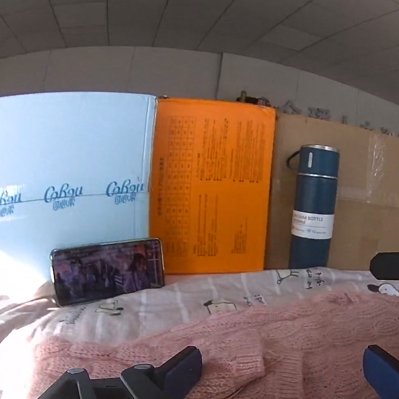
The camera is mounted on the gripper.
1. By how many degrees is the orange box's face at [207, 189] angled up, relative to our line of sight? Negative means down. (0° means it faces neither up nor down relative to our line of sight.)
-2
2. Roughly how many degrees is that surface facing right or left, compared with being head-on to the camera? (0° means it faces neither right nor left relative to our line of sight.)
5° right
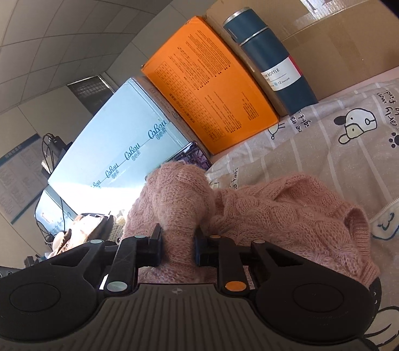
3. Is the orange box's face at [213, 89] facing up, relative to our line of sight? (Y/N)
N
